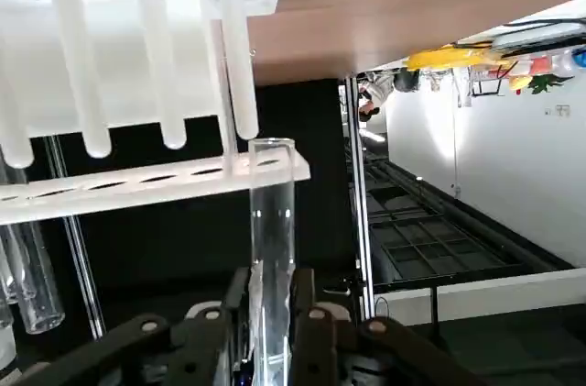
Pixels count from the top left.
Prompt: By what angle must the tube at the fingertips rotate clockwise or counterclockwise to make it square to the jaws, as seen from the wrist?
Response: turn it counterclockwise by 2°

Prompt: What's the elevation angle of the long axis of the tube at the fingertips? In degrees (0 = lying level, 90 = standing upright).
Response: 80°

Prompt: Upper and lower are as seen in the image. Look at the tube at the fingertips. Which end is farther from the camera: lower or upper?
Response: lower

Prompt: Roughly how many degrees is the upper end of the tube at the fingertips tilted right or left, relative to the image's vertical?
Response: right by 1°

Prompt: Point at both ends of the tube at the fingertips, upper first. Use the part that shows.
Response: (273, 138) and (269, 385)

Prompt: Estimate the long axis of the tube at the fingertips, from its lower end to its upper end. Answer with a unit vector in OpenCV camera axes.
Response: (0.02, -0.98, -0.17)

